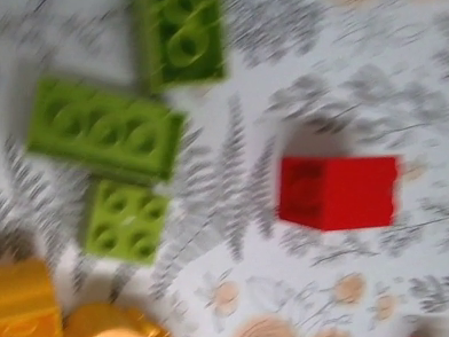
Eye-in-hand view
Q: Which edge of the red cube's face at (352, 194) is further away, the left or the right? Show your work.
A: Normal (right, down, forward): (0.48, 0.05, -0.88)
Result: the right edge
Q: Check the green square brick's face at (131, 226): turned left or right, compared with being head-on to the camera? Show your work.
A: Normal (right, down, forward): (0.48, 0.05, -0.88)
Result: right
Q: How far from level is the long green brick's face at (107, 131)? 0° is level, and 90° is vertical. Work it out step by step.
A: Normal (right, down, forward): (0.49, 0.10, -0.87)
Up: (0.48, 0.06, -0.87)
Result: 2 degrees
